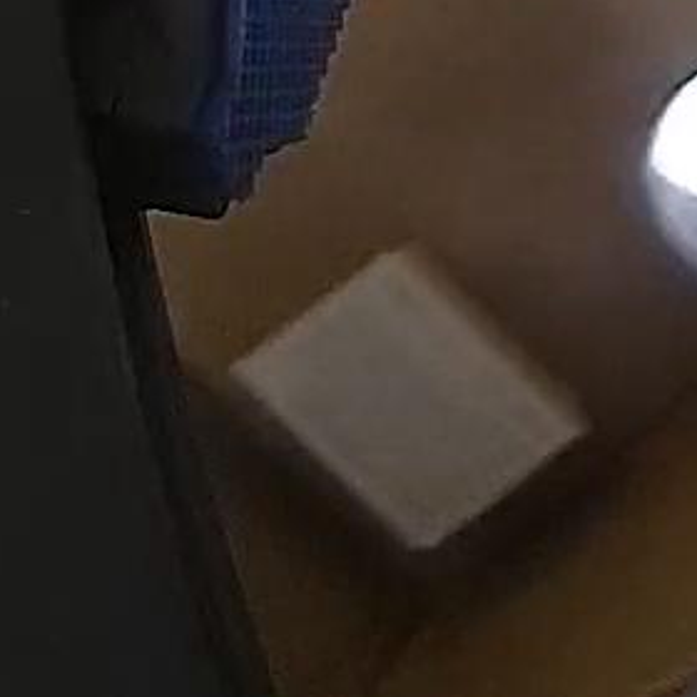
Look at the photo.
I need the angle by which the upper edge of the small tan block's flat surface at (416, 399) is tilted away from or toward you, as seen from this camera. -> Toward by 6 degrees
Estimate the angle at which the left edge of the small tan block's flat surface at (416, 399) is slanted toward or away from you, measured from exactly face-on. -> Away by 3 degrees
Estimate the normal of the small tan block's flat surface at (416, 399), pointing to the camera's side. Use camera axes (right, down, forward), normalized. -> x=-0.09, y=0.07, z=-0.99
